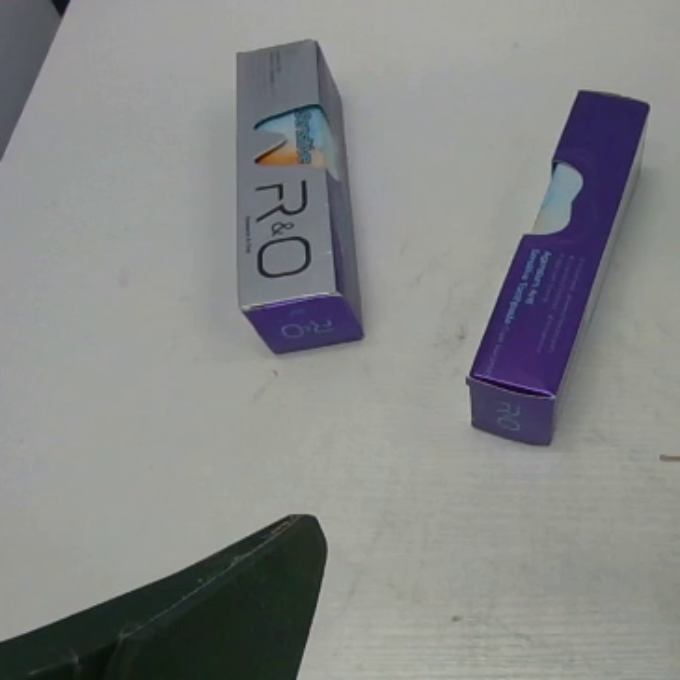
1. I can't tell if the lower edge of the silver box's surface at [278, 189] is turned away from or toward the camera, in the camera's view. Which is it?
toward
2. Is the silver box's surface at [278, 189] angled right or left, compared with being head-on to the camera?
left
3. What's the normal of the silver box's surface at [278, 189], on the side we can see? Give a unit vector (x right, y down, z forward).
x=-0.26, y=-0.55, z=-0.79
